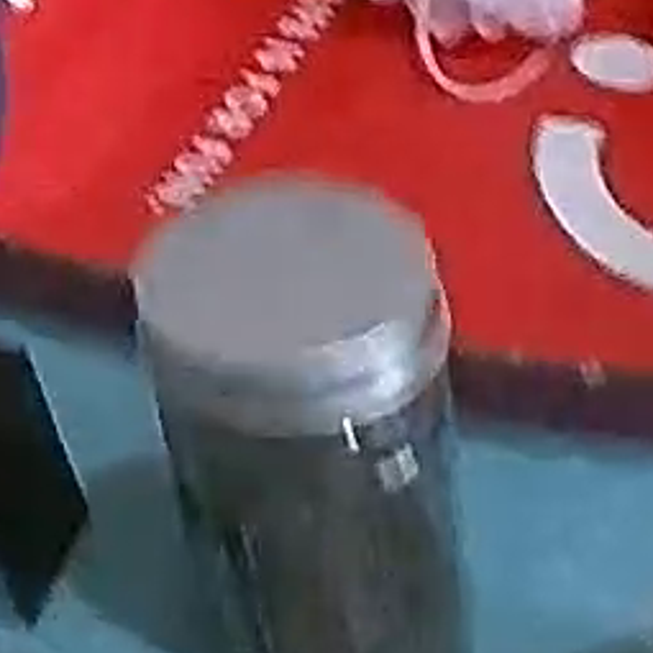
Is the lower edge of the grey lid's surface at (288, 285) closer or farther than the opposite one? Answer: Closer
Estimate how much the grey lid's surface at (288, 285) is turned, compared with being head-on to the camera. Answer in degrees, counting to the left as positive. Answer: 10
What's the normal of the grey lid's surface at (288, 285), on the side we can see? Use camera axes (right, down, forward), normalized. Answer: [-0.10, -0.72, -0.68]
